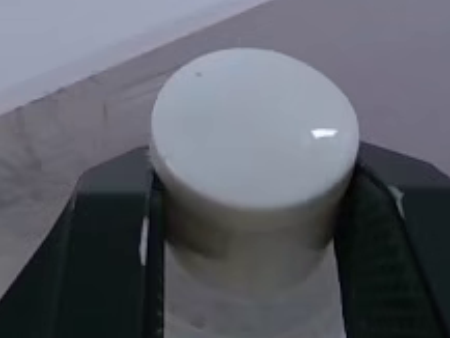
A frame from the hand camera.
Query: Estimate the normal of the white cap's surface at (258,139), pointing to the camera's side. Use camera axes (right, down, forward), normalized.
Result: (0.09, -0.65, -0.76)
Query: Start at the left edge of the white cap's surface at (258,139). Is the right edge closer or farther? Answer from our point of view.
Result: Farther.
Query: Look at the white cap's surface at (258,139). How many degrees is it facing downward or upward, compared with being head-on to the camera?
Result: Up by 43 deg.
